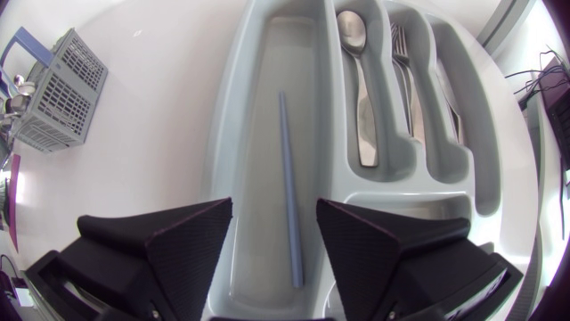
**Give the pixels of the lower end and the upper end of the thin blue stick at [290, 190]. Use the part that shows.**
[298, 287] and [280, 91]

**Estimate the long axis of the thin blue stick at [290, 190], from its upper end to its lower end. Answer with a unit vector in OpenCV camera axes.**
(0.09, 0.95, -0.30)

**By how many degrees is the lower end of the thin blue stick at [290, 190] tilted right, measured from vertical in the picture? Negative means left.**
5

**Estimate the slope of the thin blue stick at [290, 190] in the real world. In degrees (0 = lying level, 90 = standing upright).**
2 degrees

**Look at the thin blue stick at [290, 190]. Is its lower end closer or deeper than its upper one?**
Closer

